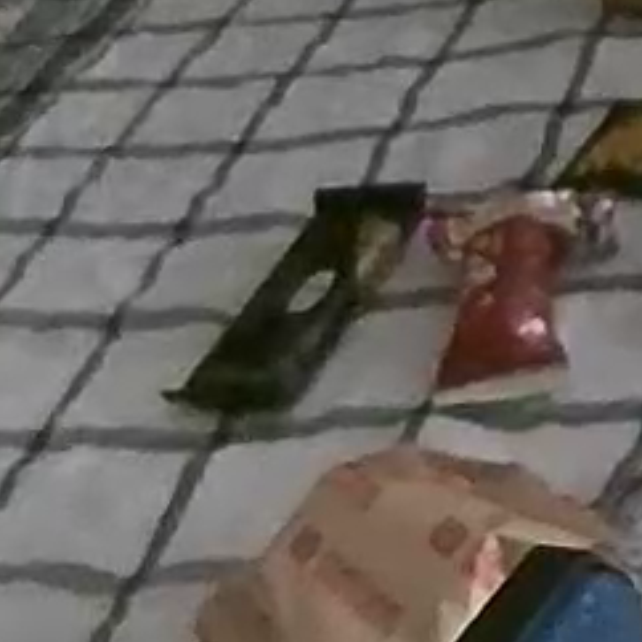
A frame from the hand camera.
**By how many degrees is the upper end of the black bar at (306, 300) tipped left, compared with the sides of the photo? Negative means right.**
-38

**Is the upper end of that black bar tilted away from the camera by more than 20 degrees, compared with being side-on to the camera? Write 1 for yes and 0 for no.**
1

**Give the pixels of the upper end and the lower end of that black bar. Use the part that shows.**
(409, 173) and (207, 429)

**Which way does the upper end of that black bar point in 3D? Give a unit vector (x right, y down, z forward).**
x=0.52, y=-0.62, z=0.59

